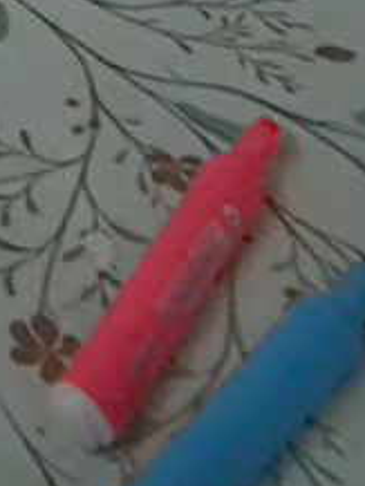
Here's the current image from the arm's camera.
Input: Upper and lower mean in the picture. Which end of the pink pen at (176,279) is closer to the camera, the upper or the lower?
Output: Lower
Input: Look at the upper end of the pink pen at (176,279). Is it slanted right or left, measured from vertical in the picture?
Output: Right
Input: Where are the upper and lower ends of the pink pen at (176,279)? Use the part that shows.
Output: (273,122) and (77,438)
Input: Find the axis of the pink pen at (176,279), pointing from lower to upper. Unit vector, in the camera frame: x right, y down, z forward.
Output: [0.46, -0.66, 0.60]
